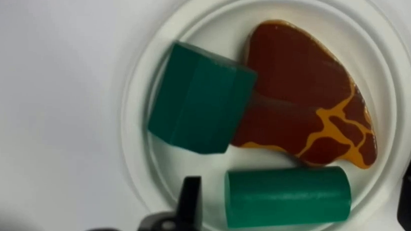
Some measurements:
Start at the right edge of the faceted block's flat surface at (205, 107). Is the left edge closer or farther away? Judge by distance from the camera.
closer

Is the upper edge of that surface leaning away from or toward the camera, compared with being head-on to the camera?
toward

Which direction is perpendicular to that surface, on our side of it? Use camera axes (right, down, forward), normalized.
(0.23, 0.35, -0.91)

